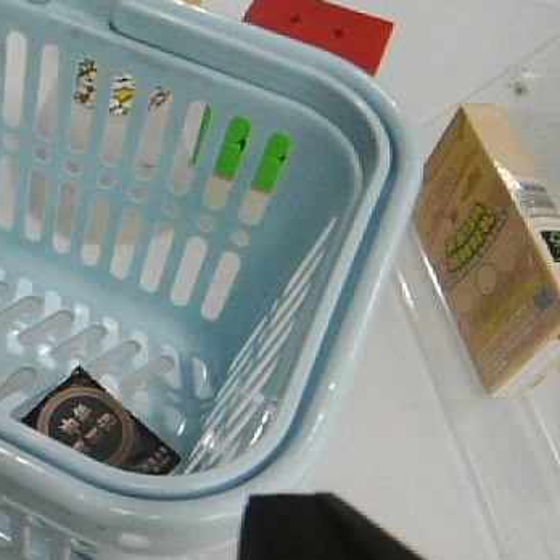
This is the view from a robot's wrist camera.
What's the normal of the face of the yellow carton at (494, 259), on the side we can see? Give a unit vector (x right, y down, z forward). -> (-0.93, -0.01, -0.37)
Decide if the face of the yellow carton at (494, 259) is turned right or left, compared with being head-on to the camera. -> left
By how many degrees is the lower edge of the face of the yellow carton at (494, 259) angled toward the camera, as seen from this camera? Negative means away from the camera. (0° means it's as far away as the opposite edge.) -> 2
